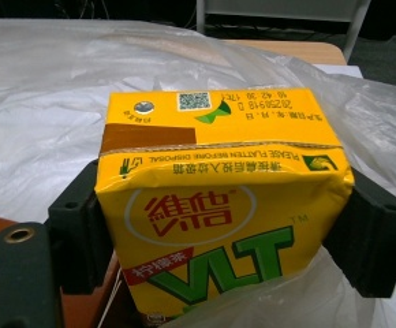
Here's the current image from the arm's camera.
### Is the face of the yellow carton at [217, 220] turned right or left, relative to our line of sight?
right

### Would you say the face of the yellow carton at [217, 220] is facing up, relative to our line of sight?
no

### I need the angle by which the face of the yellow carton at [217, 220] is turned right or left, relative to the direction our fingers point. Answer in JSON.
{"direction": "right", "degrees": 5}

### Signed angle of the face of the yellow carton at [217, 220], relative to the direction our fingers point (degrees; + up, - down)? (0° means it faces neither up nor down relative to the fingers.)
-23

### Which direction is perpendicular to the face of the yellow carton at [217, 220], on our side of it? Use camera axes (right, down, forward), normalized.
x=0.10, y=0.65, z=-0.75

